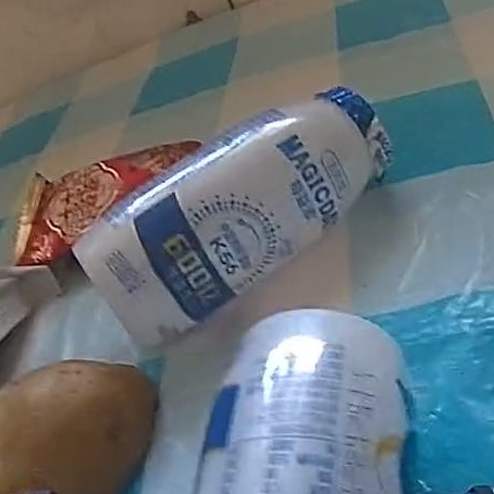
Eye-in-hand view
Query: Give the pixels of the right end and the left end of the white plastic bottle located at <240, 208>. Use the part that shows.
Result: <378, 117> and <106, 302>
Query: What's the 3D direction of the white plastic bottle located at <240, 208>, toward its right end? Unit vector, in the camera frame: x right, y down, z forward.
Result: (0.80, -0.56, 0.21)
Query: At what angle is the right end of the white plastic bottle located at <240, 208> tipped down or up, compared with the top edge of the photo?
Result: Up by 34 degrees.
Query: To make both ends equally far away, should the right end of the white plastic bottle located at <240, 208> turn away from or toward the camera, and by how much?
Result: Turn it toward the camera by 14 degrees.
